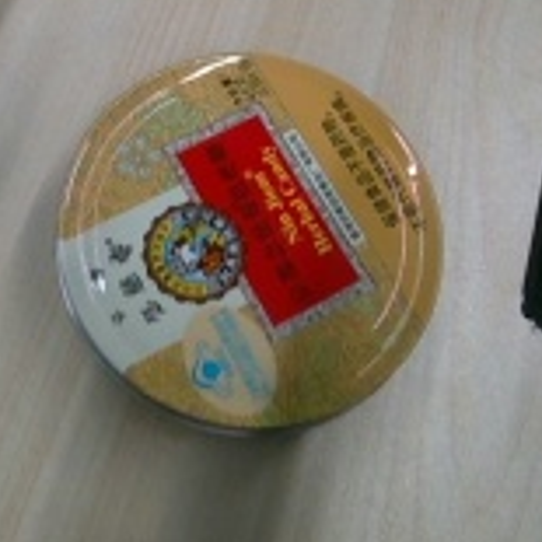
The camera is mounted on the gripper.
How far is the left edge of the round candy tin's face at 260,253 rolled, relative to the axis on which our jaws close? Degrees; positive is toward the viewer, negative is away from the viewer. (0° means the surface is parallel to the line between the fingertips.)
2

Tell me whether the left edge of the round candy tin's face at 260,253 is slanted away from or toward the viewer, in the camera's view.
Toward the viewer.

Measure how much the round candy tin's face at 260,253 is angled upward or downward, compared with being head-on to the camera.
Upward by 14 degrees.

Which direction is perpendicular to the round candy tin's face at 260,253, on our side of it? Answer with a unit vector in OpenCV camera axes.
(0.16, -0.22, -0.96)

